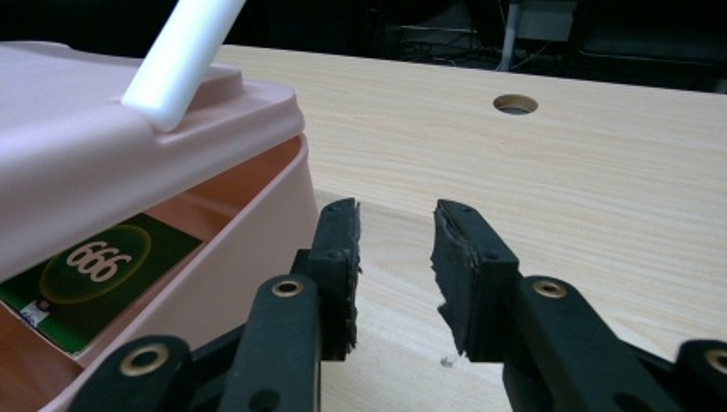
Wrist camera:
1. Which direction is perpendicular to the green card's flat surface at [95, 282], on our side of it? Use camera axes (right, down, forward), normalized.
x=-0.07, y=-0.74, z=-0.67
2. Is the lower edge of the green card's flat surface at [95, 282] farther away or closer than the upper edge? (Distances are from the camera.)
closer
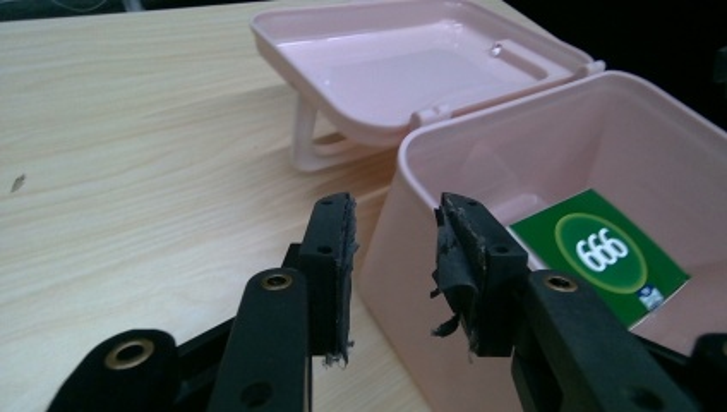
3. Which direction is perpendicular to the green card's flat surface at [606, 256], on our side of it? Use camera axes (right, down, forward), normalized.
x=0.18, y=-0.62, z=-0.76
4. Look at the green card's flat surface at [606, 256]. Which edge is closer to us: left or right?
left
